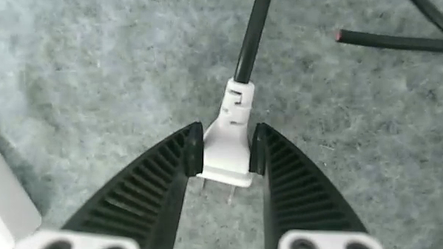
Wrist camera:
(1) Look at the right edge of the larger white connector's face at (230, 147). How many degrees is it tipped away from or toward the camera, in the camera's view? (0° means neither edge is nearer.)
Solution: Toward by 4 degrees.
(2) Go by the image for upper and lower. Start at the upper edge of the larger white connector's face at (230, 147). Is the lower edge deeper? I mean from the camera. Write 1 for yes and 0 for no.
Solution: 1
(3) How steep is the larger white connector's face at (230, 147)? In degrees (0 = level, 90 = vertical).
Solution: 3 degrees.
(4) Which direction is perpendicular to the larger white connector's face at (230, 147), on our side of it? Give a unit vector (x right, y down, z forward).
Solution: x=-0.09, y=0.37, z=-0.93
